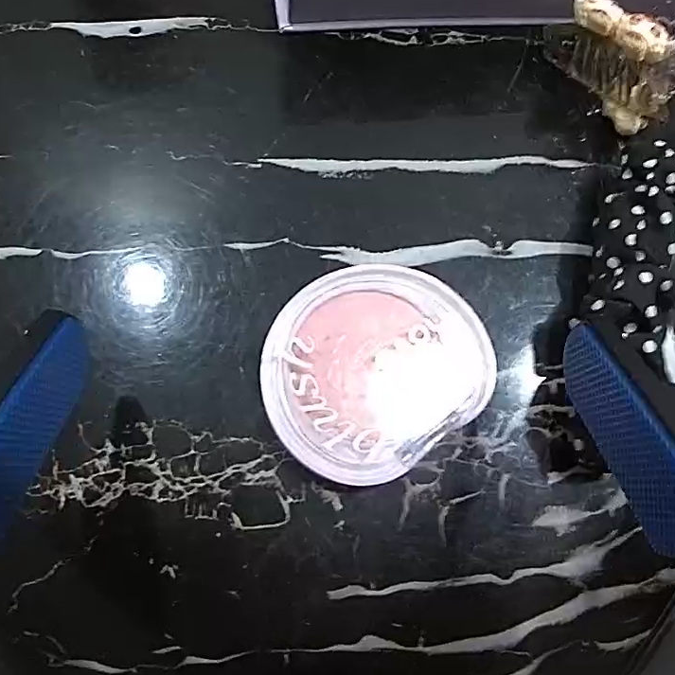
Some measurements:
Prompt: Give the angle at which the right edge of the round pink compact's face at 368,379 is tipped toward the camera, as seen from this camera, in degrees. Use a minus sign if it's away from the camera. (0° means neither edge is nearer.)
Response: -11

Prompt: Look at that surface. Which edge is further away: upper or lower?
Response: Upper.

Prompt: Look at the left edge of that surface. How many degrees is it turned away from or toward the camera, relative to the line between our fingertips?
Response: 6° toward.

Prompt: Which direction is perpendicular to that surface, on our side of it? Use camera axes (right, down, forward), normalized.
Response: x=0.14, y=-0.25, z=-0.96

